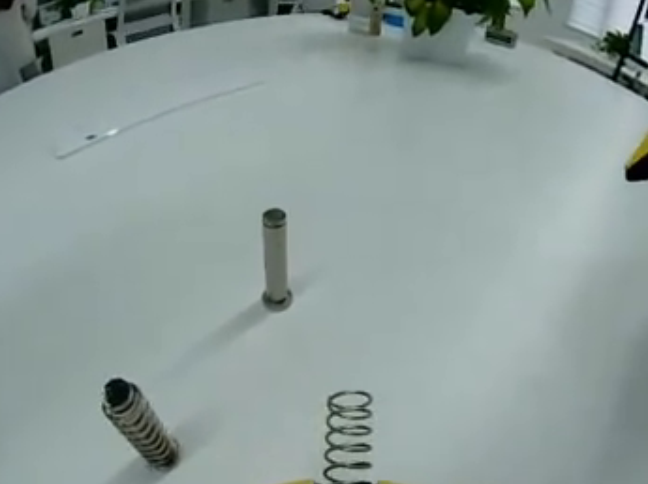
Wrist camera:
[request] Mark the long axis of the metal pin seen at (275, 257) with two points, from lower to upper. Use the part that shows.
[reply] (277, 306) and (274, 208)
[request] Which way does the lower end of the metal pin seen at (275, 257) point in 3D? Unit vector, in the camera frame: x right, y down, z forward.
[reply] [-0.06, 0.76, 0.64]
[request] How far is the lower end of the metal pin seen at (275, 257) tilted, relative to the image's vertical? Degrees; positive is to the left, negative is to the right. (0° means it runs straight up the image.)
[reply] -2
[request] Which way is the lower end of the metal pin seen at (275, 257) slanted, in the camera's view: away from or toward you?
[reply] away
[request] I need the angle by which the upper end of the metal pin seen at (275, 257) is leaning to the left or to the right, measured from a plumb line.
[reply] 0°
